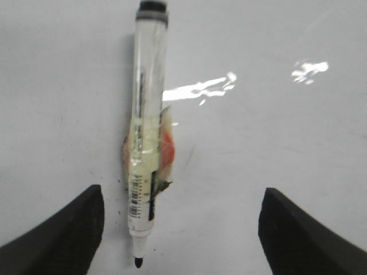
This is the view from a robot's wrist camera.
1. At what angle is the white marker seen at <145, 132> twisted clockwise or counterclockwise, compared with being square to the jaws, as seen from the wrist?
2 deg clockwise
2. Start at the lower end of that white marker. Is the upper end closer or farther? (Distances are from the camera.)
closer
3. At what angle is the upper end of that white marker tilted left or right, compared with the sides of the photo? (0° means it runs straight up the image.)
3 deg right
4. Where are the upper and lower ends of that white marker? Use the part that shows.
<151, 0> and <138, 267>
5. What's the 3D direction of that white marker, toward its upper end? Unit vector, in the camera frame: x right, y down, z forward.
[0.07, -0.98, -0.20]
